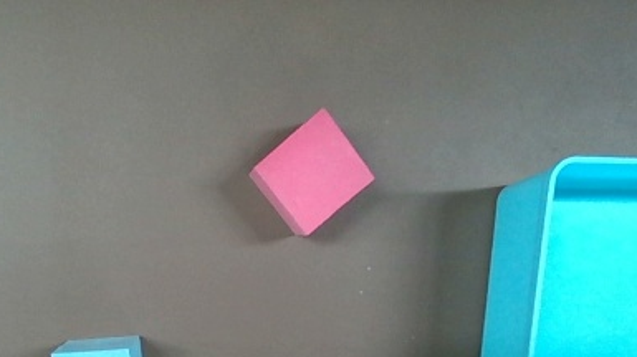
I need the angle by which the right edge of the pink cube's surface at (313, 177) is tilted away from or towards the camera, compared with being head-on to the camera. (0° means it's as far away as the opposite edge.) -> away by 8 degrees
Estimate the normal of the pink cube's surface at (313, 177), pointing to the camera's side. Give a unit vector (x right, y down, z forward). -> x=0.14, y=-0.07, z=-0.99
